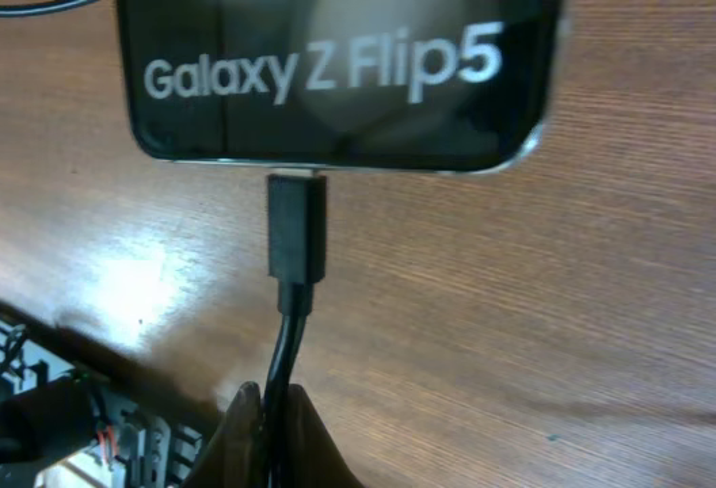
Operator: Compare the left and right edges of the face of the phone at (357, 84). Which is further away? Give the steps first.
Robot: Normal (right, down, forward): (-0.30, 0.26, -0.92)
Result: left
